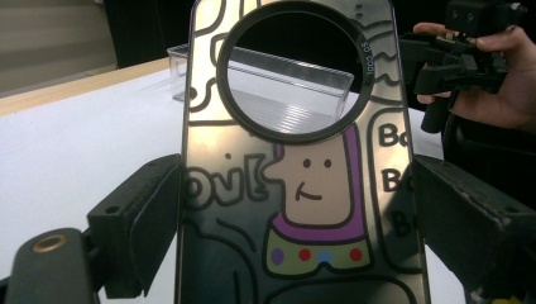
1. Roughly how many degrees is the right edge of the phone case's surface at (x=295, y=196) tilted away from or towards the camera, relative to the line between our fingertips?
0 deg.
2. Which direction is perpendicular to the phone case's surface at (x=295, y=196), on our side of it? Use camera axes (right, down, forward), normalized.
(0.00, -0.23, -0.97)
